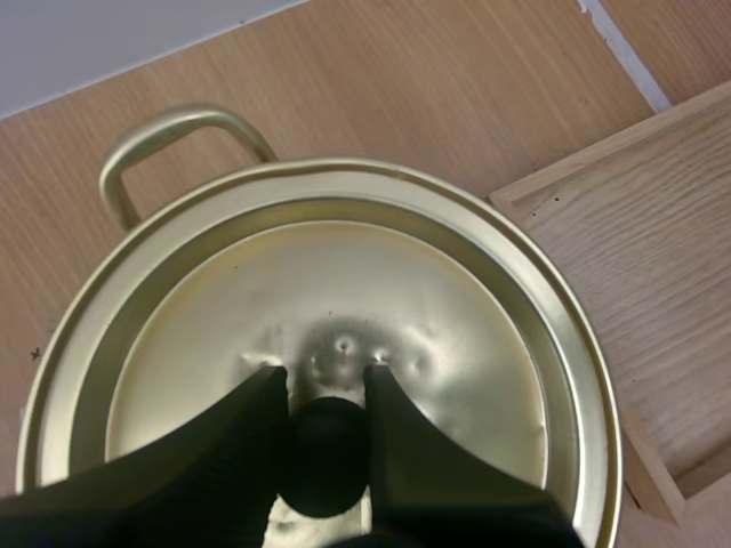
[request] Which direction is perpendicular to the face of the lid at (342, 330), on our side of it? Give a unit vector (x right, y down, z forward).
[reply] x=0.03, y=-0.15, z=-0.99
